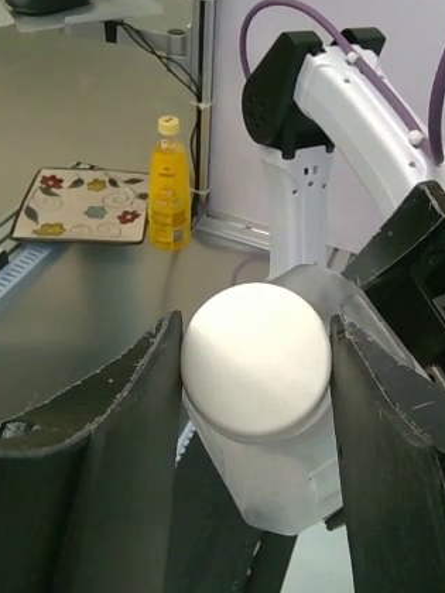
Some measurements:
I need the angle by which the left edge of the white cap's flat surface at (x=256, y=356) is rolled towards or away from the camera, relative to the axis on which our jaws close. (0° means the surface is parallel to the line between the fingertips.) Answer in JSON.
{"direction": "towards", "degrees": 1}

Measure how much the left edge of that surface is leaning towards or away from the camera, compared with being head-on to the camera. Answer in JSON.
{"direction": "away", "degrees": 1}

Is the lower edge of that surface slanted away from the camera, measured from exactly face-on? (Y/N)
N

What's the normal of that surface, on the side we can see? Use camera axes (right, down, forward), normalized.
[-0.06, -0.45, -0.89]

